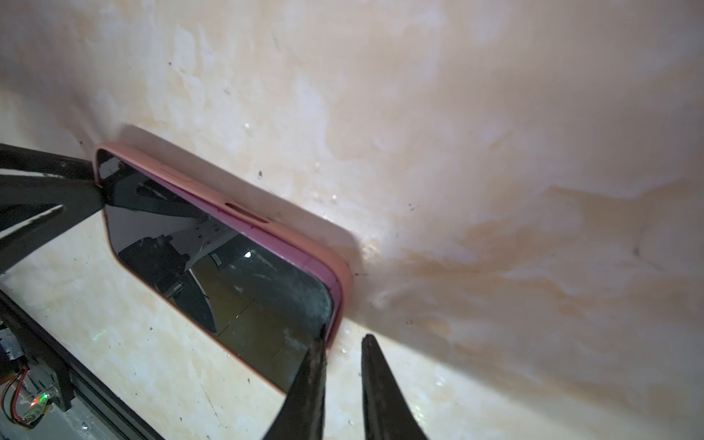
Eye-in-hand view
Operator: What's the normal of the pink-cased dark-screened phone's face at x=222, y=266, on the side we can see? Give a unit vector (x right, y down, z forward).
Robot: x=-0.36, y=0.33, z=-0.87
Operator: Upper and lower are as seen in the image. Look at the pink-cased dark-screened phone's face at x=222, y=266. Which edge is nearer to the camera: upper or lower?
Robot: Upper.
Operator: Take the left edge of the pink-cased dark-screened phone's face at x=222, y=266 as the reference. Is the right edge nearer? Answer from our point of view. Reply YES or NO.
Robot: YES
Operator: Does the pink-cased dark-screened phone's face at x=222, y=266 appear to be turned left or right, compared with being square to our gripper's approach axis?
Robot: Left.
